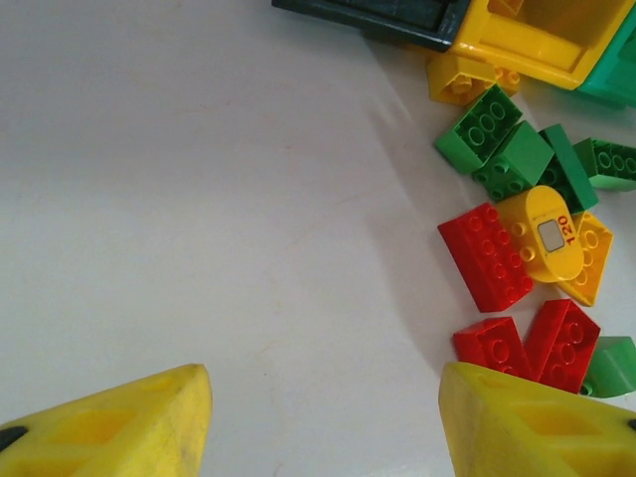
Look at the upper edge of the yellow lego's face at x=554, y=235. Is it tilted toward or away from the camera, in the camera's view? Away.
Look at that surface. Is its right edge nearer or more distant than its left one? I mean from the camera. More distant.
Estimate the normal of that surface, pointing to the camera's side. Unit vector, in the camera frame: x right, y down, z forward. x=0.34, y=-0.22, z=-0.92
